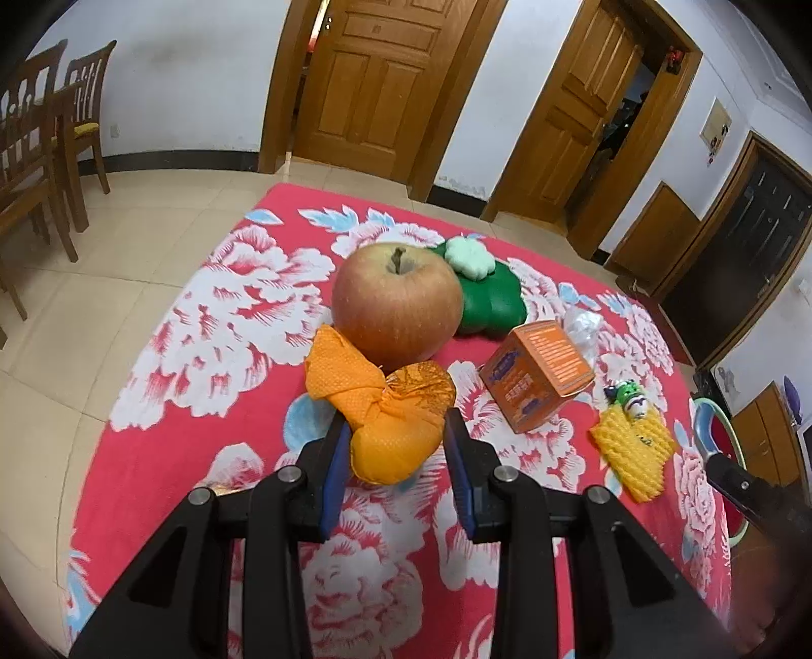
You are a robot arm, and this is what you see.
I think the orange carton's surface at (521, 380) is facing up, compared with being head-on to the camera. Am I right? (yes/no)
no
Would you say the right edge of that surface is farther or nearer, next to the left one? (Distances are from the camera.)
nearer
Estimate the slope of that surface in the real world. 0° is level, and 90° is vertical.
90 degrees
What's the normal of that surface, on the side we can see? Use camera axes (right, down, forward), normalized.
x=-0.85, y=0.16, z=-0.50
